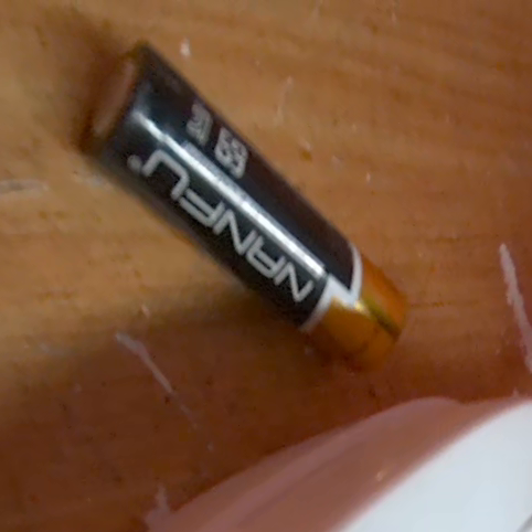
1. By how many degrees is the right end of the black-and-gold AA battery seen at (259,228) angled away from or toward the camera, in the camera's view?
24° away.
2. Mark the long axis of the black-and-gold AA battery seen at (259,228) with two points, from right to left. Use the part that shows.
(390,348) and (107,87)
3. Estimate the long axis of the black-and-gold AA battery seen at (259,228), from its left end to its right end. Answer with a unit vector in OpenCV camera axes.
(0.73, 0.54, 0.41)
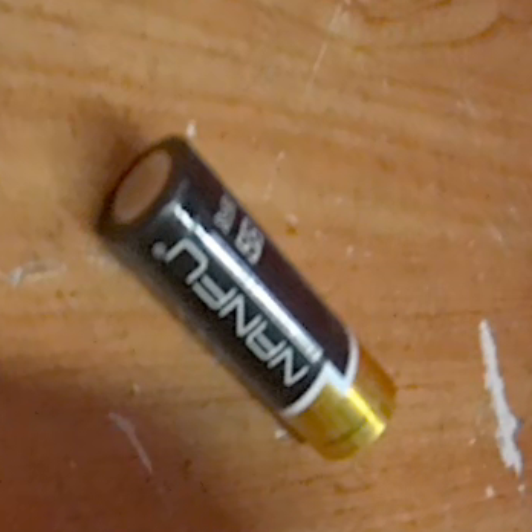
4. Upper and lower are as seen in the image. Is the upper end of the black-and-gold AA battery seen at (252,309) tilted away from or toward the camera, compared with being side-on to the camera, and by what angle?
33° toward.
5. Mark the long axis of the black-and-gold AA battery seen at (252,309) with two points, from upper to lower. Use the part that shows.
(127,171) and (373,442)
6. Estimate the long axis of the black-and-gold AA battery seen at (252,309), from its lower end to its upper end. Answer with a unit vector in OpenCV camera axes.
(-0.60, -0.61, -0.52)
